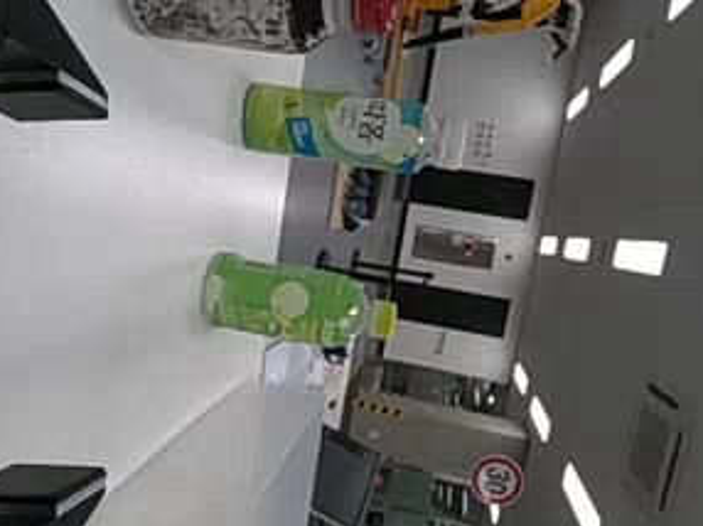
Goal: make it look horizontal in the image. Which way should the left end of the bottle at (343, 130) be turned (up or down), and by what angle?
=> turn it down by 8°
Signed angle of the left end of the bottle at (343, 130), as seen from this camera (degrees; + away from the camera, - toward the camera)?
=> 9
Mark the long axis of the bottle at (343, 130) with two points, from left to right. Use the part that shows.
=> (242, 116) and (443, 144)
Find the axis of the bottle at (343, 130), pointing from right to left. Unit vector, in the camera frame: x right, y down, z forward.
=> [-0.98, -0.16, 0.11]
